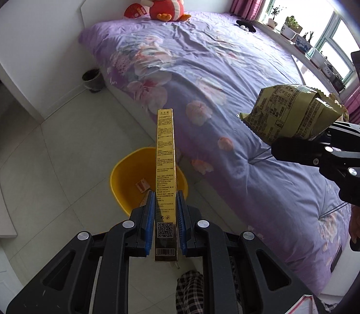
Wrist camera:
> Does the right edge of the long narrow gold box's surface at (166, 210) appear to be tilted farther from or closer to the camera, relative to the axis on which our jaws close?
Closer.
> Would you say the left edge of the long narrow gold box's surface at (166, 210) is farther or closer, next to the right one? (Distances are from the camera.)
Farther.
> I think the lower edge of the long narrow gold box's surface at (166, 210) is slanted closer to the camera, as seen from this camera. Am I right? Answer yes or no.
Yes.
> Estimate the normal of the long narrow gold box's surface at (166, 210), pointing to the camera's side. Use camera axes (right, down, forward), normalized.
(-0.09, -0.53, -0.85)
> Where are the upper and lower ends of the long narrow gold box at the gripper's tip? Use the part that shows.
(164, 108) and (167, 261)
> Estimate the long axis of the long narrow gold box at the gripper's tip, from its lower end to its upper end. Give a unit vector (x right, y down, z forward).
(-0.06, -0.85, 0.53)
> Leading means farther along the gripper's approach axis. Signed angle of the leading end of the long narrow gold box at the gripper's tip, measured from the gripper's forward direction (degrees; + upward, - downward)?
44
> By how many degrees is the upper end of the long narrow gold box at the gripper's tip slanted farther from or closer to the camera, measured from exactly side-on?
28 deg farther.
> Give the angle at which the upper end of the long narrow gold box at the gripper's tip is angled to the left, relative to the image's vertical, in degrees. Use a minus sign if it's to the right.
1
